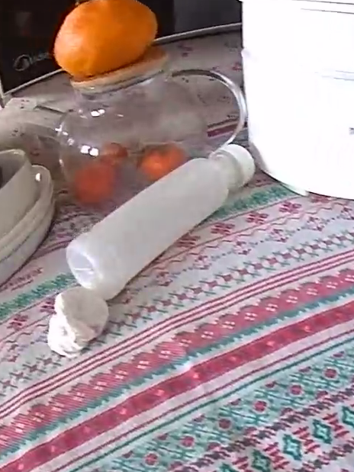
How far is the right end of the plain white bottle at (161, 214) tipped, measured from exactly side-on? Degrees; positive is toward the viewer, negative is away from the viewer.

-34

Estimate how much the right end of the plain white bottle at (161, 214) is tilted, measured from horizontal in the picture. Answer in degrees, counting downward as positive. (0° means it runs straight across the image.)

-38

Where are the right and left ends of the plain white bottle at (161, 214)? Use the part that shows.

(249, 152) and (80, 285)

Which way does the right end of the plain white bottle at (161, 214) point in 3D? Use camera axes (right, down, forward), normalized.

x=0.65, y=-0.54, z=0.54

